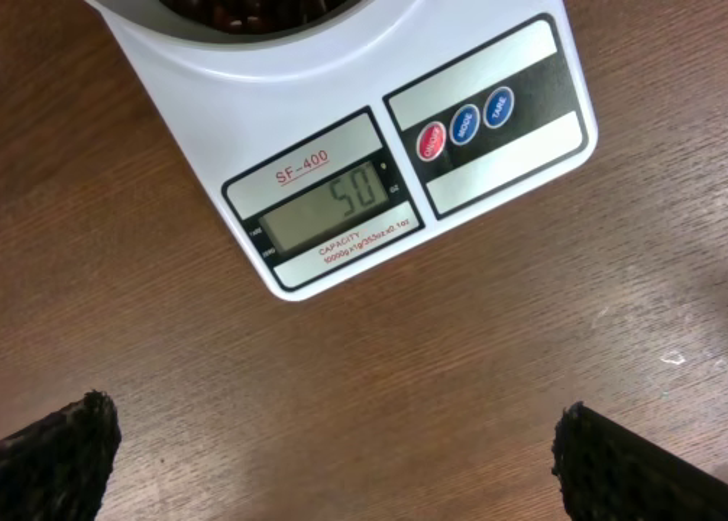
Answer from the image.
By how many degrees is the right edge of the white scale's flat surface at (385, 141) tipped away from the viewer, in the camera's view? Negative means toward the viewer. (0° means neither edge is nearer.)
7
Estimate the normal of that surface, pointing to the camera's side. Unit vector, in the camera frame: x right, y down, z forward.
[0.07, 0.36, -0.93]
